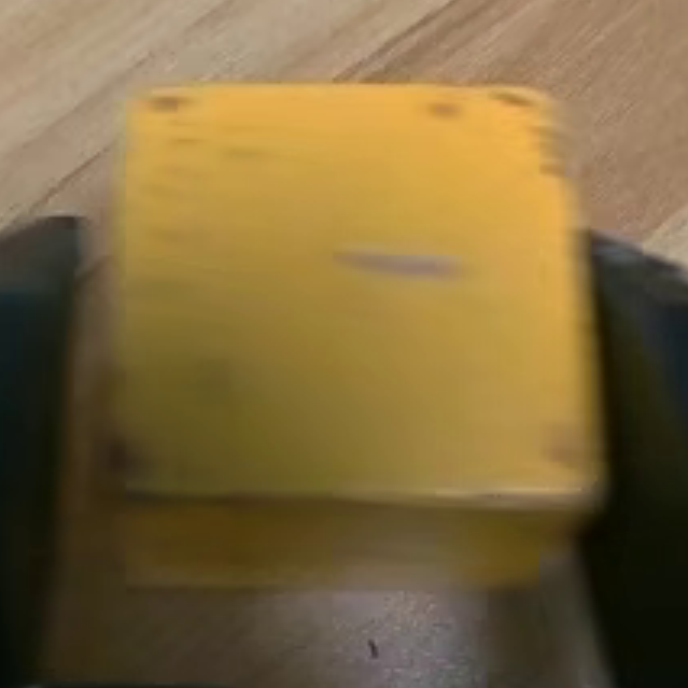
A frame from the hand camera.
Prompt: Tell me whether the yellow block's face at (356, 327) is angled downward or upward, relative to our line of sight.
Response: Up

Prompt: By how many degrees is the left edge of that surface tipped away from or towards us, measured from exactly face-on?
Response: 2 degrees towards

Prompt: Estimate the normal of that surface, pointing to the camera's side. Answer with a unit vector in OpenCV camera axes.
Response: (0.03, -0.30, -0.95)

